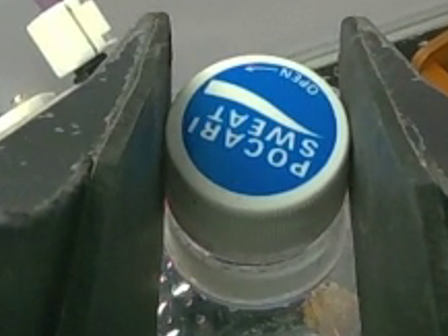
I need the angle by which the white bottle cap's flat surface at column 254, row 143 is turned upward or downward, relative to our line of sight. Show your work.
Normal (right, down, forward): x=-0.02, y=-0.39, z=-0.92
Result: Up by 24 deg
